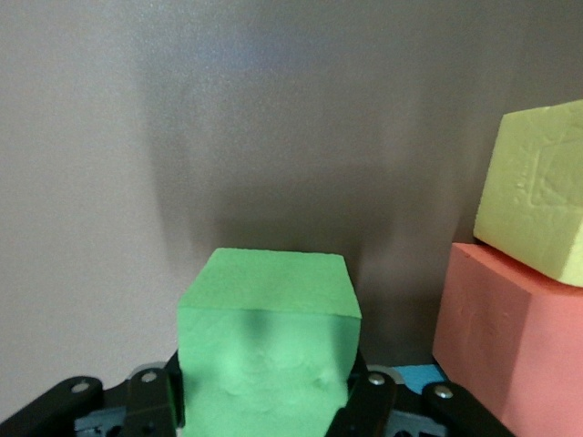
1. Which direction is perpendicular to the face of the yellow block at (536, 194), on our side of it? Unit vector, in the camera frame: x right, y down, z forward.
[-0.99, -0.16, -0.01]
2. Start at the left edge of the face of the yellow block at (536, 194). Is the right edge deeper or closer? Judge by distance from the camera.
closer
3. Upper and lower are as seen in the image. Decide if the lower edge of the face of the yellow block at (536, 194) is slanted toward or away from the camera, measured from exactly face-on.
toward
